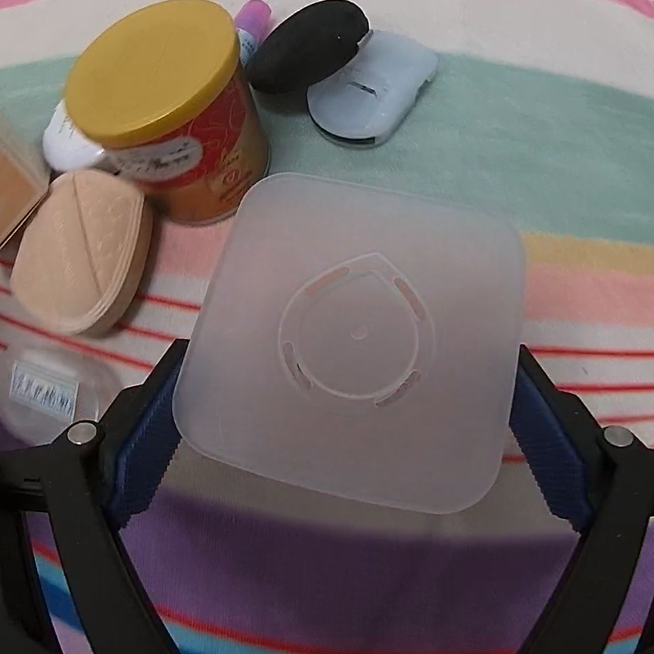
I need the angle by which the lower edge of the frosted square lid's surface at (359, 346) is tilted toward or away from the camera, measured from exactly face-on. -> 7° toward
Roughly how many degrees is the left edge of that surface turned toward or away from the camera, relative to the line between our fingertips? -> 3° away
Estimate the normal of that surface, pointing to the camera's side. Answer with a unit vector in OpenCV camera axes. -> x=-0.09, y=-0.17, z=-0.98
